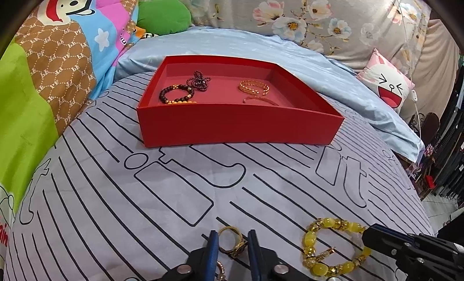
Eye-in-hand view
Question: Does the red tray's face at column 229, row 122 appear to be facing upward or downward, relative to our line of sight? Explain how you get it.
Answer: Normal (right, down, forward): [0.20, 0.65, -0.73]
Result: Down.

